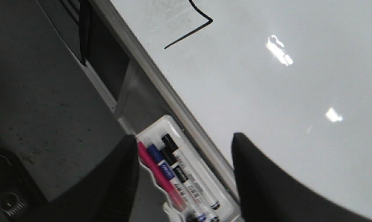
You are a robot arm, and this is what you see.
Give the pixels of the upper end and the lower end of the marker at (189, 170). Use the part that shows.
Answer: (164, 135) and (217, 209)
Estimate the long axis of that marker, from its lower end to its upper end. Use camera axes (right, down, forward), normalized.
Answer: x=-0.61, y=-0.79, z=0.06
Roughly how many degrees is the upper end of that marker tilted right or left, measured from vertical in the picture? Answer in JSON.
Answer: {"direction": "left", "degrees": 36}
